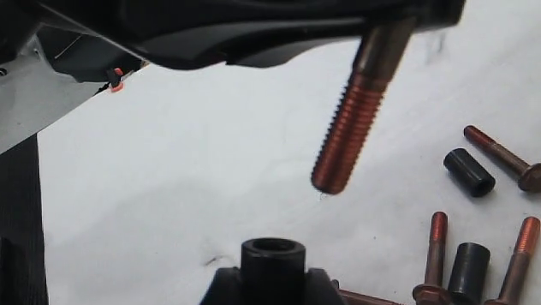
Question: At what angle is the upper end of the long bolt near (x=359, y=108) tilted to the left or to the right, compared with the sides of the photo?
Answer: right by 21°

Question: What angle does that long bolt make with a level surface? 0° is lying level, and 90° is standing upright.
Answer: 52°

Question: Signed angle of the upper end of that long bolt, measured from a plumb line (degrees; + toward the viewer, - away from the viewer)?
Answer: -19

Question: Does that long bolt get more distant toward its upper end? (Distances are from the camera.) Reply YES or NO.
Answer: NO

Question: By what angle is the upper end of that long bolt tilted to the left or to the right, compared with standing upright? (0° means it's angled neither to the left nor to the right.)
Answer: right by 35°

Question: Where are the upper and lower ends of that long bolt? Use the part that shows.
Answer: (x=395, y=11) and (x=327, y=194)

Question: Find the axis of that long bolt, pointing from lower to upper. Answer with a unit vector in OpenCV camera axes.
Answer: x=0.24, y=-0.87, z=-0.42

